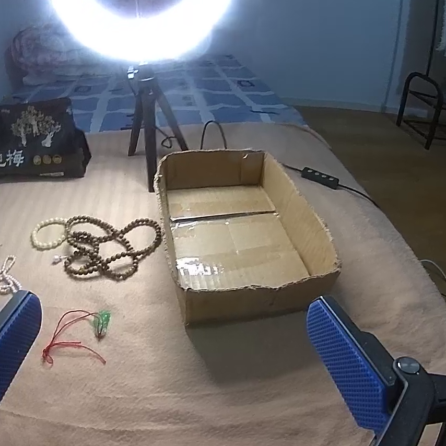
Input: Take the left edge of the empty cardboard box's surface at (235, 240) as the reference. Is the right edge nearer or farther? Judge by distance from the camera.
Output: Farther.
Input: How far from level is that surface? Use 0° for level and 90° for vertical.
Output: 1°.
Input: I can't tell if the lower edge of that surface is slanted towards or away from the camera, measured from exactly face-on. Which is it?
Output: Towards.
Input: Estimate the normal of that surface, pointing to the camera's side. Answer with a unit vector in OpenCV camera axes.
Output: (0.07, -0.77, -0.64)
